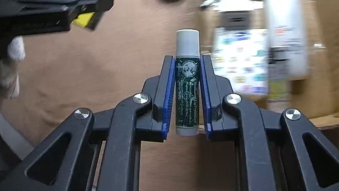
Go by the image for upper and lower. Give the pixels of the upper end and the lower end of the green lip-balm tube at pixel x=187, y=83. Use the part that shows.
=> x=187, y=29 and x=188, y=136
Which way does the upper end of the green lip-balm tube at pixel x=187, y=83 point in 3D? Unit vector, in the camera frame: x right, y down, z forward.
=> x=0.00, y=-0.99, z=-0.11
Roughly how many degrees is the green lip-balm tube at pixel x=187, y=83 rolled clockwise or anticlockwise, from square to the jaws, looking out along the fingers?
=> Anticlockwise by 1°
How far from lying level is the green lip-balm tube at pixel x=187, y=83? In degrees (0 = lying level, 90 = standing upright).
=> 15°
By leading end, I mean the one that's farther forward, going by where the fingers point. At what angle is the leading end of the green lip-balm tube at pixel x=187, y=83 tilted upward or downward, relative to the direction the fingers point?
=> Up by 57°
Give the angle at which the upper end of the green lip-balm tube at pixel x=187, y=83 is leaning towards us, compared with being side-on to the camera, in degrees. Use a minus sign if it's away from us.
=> 3
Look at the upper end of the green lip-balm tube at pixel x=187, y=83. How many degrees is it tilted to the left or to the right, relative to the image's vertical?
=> Left by 1°
